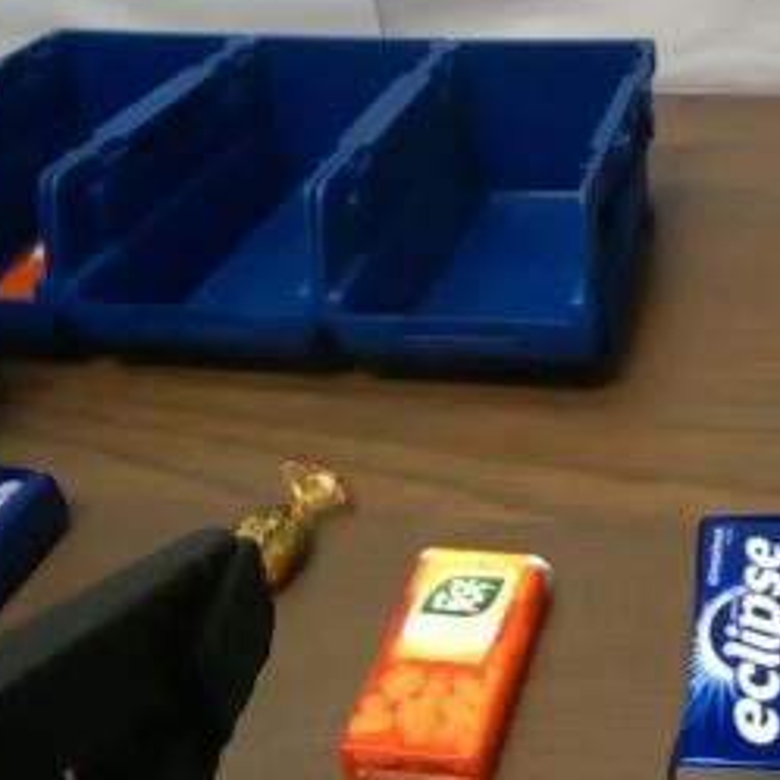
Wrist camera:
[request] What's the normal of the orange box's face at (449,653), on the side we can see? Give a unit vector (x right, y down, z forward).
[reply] [-0.18, -0.77, -0.61]
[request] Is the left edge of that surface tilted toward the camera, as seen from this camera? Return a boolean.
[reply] False
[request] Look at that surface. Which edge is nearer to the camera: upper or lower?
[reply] Lower.
